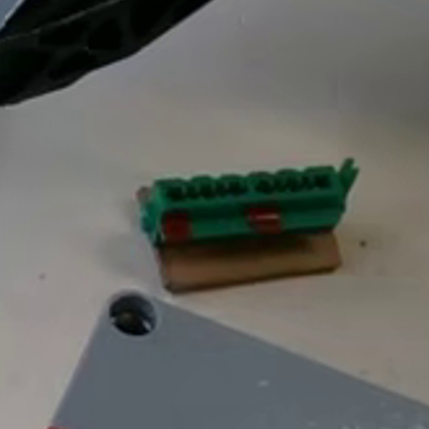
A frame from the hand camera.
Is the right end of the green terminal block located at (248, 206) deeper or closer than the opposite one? Deeper
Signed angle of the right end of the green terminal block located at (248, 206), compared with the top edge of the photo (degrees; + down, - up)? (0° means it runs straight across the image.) -4
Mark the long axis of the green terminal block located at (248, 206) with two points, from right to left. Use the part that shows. (359, 198) and (140, 214)
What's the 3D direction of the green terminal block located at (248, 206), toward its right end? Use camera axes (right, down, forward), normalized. (0.92, -0.06, 0.38)
